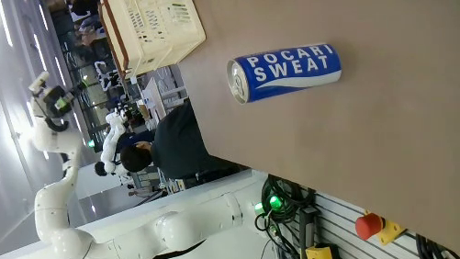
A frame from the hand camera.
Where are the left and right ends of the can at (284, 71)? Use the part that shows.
(228, 84) and (340, 62)
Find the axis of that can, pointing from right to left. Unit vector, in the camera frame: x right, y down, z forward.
(-0.91, 0.27, -0.30)
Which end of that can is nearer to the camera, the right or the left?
the left end
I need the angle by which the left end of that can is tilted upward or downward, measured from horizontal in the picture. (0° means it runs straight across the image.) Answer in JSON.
{"direction": "down", "degrees": 11}
